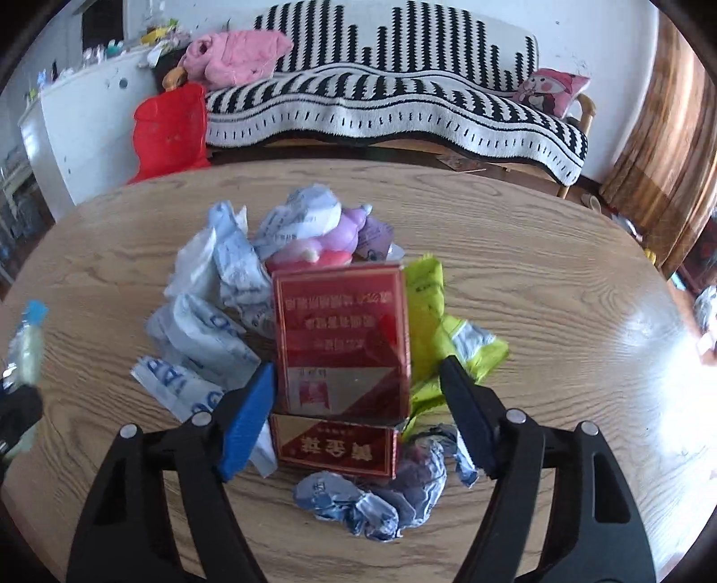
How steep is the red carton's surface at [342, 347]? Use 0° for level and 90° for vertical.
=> 35 degrees
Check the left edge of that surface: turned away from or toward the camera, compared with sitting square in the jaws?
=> away
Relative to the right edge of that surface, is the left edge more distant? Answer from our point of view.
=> yes
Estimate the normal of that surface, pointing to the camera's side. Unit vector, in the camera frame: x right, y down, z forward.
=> [-0.21, -0.11, -0.97]
